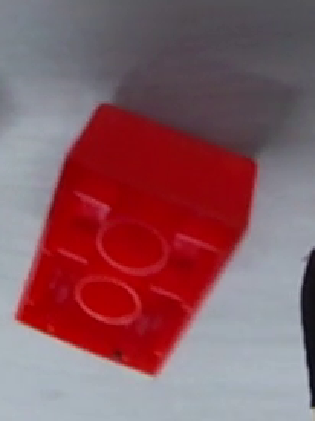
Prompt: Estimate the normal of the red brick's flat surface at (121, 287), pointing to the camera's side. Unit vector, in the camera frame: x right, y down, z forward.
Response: (-0.18, 0.53, -0.83)

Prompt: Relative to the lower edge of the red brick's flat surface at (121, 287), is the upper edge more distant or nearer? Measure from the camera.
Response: nearer

